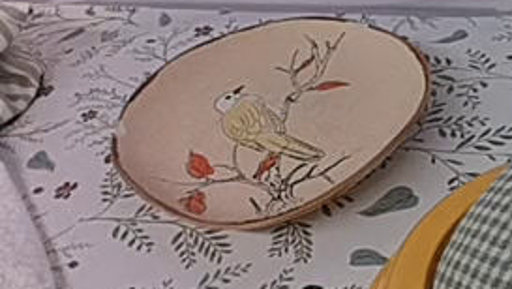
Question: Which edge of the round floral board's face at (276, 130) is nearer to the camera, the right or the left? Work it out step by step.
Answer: Normal (right, down, forward): [-0.28, -0.76, -0.59]
Result: the right edge

